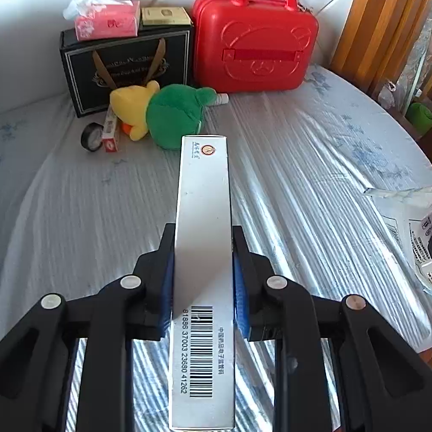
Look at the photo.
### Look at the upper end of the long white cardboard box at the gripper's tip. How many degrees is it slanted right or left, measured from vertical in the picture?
0 degrees

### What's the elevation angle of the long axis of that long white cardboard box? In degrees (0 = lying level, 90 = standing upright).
2 degrees

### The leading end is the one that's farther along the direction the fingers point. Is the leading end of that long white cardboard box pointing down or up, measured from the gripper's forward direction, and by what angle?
39 degrees up

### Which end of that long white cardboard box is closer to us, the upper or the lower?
lower

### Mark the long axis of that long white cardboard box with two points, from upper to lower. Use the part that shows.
202,135 and 201,431

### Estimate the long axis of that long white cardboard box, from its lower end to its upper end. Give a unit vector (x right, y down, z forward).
[-0.03, -0.91, 0.42]

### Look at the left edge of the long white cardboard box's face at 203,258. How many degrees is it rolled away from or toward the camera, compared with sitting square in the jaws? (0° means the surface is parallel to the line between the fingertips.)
0 degrees

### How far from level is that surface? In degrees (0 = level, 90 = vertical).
6 degrees

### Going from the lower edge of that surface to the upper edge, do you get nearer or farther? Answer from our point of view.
farther

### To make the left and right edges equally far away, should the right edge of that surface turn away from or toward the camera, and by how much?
turn it 2 degrees toward the camera

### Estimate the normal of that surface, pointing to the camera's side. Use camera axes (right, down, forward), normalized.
[0.07, -0.38, -0.92]

